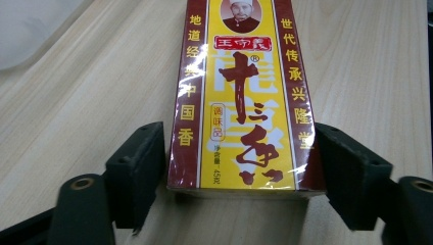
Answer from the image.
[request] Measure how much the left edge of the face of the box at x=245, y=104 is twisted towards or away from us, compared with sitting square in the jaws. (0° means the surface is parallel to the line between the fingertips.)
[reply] 1 degree towards
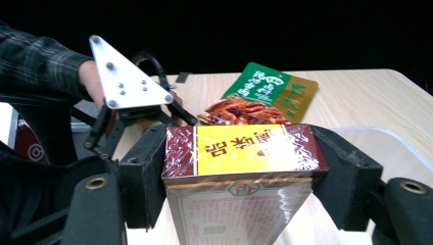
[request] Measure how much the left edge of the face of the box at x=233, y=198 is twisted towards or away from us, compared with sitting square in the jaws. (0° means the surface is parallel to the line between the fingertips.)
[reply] 5 degrees towards
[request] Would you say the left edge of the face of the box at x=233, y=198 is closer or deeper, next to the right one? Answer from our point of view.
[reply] Closer
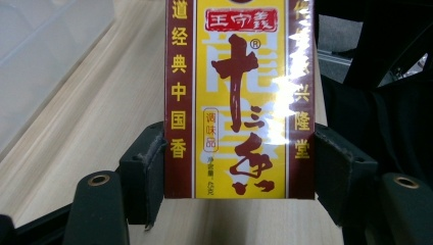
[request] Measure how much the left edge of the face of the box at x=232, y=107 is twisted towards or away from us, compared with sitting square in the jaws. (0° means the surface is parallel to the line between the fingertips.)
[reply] 2 degrees away
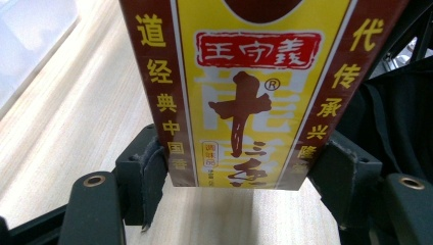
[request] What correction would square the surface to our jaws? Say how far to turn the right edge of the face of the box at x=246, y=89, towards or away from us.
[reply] Turn it 3 degrees away from us
